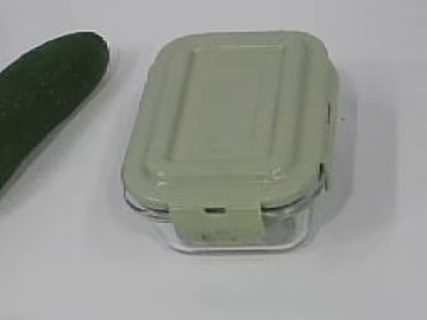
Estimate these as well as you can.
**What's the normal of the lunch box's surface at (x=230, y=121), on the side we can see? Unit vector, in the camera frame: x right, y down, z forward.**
[-0.18, -0.74, -0.65]

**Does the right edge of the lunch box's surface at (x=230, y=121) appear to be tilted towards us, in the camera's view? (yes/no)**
Yes

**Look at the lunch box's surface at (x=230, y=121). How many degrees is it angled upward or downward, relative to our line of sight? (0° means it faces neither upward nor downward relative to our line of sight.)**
Upward by 51°

